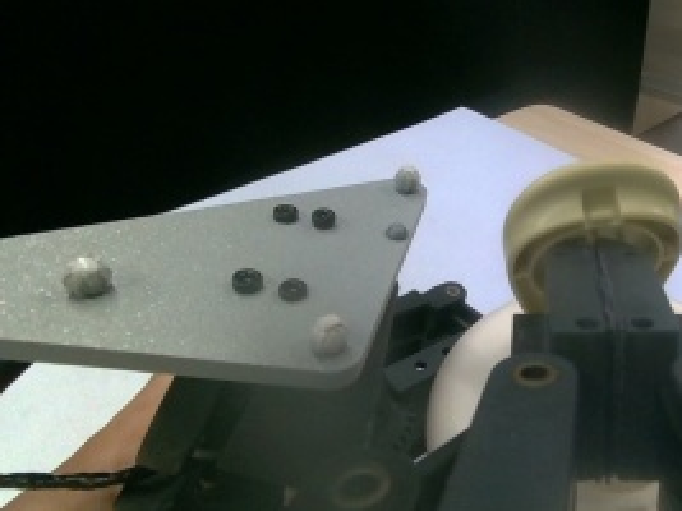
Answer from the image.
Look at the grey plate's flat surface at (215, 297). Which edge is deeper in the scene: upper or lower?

Upper

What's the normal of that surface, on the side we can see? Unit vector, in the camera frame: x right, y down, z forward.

(0.06, -0.81, -0.58)

